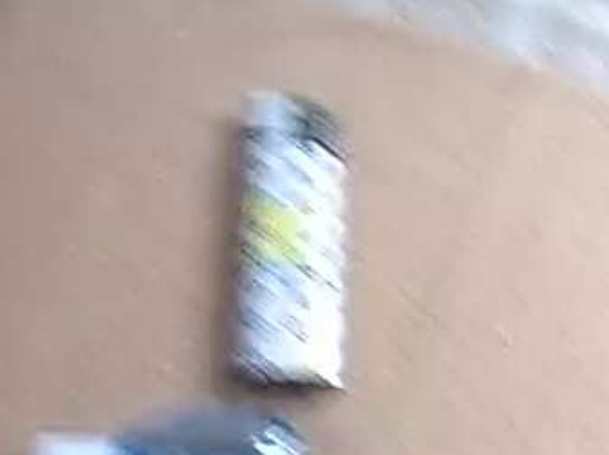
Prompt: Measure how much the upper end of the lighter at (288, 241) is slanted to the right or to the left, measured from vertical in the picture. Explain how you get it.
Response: Ends: upper (288, 93); lower (286, 390)
Result: 0 degrees.

